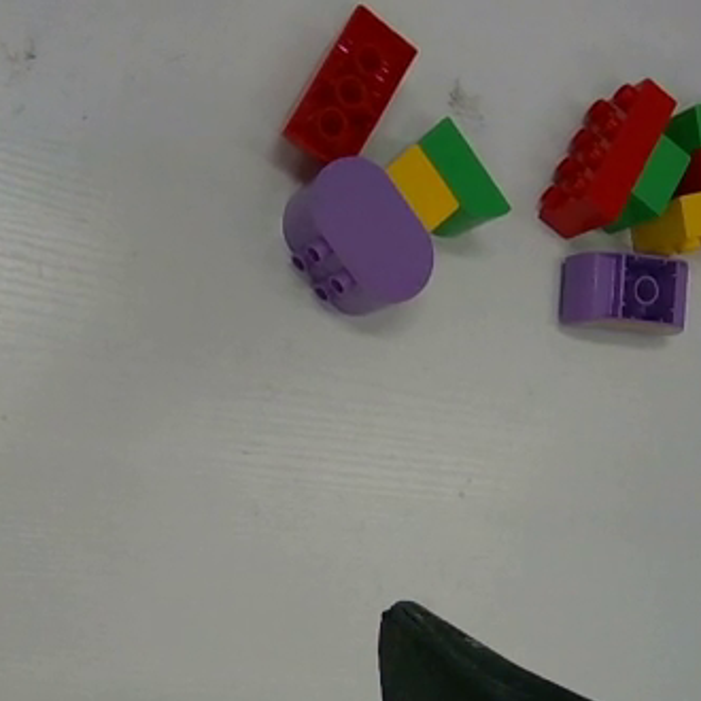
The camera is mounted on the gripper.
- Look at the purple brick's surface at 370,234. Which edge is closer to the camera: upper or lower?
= lower
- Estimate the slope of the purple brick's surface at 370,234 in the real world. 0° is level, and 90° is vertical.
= 2°
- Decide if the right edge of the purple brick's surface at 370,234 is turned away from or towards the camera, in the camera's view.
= away
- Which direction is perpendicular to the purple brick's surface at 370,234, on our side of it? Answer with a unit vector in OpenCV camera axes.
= x=0.42, y=-0.11, z=-0.90
